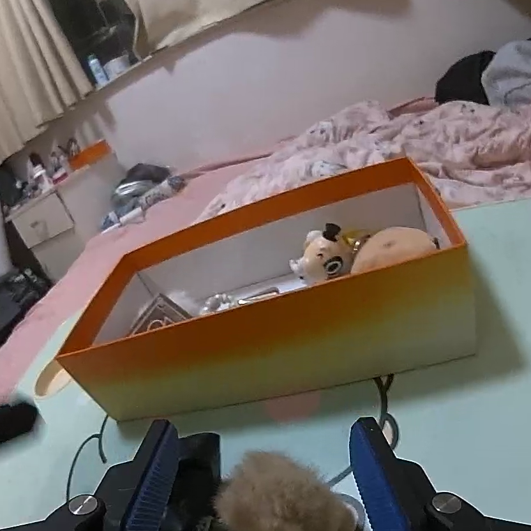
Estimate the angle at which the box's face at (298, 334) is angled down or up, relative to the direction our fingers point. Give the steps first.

Normal (right, down, forward): (-0.14, 0.52, -0.84)
Fingers: (-0.01, -0.10, 0.99)
Result: 26 degrees down

